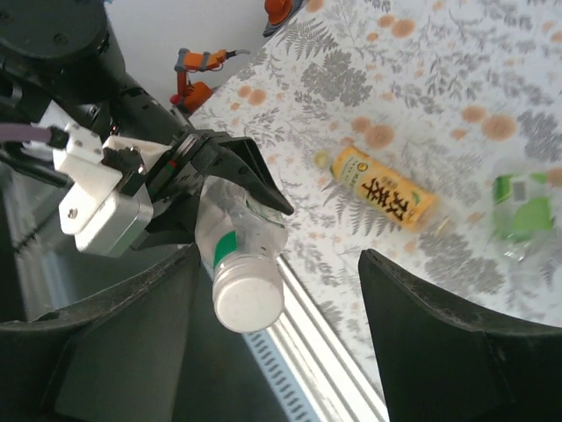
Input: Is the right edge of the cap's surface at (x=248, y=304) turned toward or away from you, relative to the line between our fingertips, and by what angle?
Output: Away by 8 degrees
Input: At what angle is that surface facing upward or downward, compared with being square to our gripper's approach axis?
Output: Up by 31 degrees
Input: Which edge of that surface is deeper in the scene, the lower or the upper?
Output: Lower
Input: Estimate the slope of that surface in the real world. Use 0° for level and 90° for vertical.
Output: 49 degrees
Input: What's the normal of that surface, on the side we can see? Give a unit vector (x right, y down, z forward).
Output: [0.13, 0.32, -0.94]
